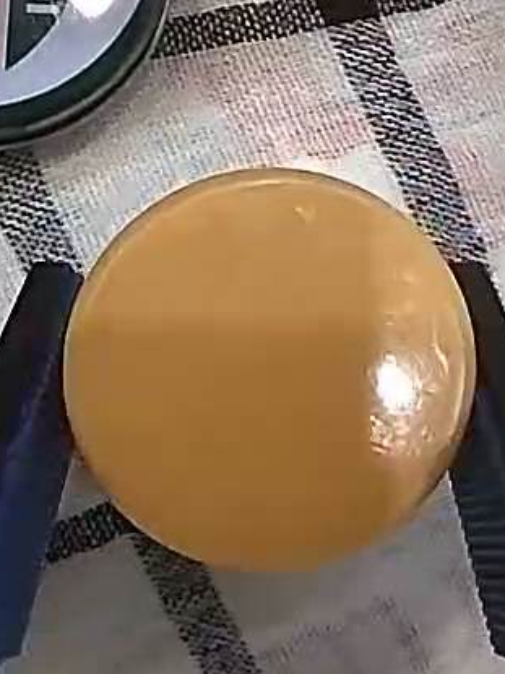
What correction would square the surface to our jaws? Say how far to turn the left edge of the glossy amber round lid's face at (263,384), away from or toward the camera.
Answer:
0°.
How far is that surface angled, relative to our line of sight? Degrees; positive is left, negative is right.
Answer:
-1
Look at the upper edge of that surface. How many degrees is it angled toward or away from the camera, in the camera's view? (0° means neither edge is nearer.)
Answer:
7° toward.
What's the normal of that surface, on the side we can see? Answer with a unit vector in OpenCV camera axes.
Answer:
x=0.01, y=0.08, z=-1.00
